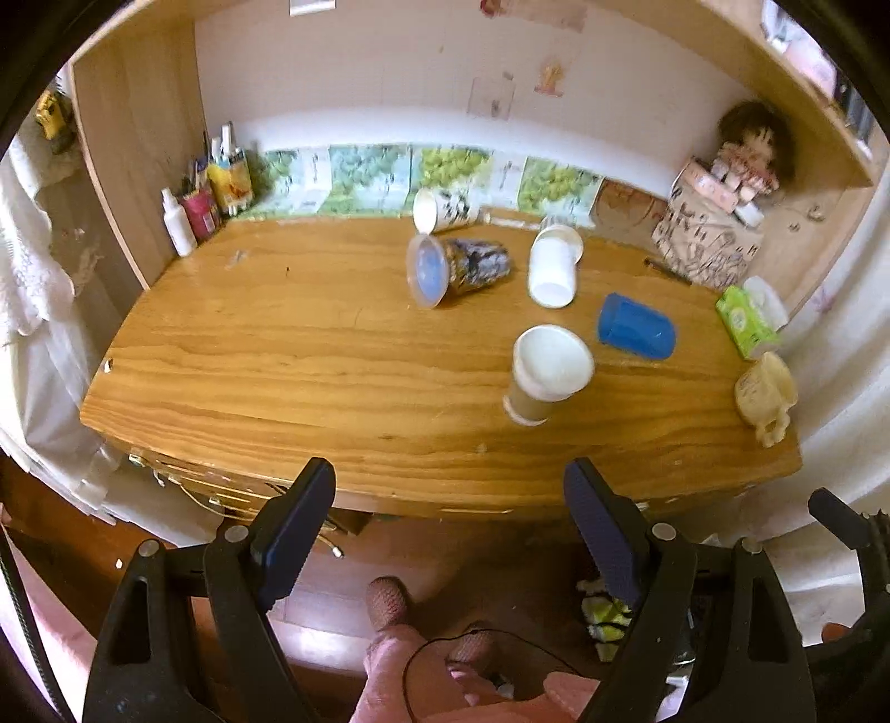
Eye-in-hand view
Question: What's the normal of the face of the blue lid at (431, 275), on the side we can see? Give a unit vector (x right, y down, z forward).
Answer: (-0.83, 0.24, -0.50)

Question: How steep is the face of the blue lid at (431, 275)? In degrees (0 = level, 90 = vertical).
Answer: 79°

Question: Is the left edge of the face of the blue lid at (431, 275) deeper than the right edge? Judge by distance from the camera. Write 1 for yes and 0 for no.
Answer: 1

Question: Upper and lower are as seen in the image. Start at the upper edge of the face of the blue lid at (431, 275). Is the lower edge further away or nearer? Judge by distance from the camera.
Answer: Further away

